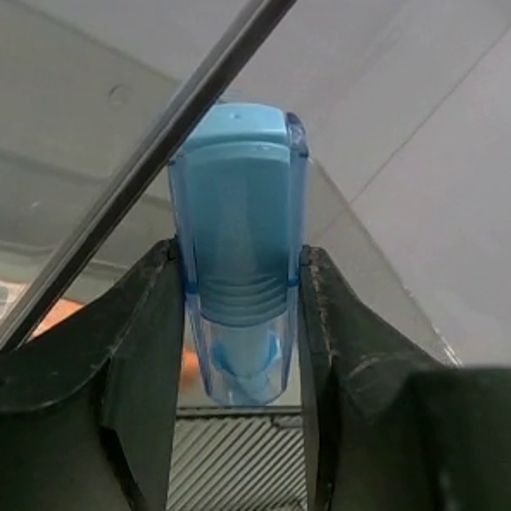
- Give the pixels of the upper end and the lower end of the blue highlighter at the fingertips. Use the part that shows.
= (240,103) and (246,406)
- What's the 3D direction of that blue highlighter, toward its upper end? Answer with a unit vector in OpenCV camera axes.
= (-0.01, -0.79, -0.62)
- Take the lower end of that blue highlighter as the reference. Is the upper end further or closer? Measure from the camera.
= Closer
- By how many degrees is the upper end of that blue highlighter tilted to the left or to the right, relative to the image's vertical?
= 1 degree left
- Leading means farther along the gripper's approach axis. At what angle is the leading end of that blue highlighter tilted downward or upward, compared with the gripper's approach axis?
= 71 degrees up
